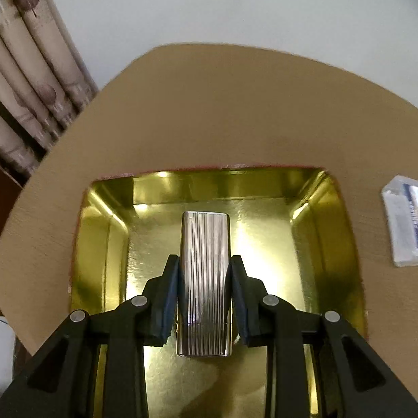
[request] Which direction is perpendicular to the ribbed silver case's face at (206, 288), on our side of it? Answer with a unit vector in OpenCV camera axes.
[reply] x=0.04, y=-0.40, z=-0.91
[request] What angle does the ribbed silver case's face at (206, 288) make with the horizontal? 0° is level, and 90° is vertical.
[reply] 7°.
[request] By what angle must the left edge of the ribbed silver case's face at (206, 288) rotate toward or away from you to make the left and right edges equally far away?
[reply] Turn it away from me by 2°.
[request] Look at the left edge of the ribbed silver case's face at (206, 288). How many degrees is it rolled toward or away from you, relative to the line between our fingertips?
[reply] Toward by 1°.
